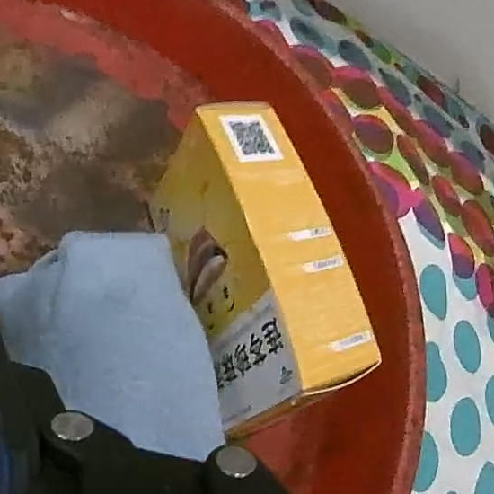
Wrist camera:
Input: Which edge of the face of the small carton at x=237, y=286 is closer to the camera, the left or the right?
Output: Right.
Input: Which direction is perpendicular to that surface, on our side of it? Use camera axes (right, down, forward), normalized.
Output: x=-0.80, y=0.09, z=-0.60
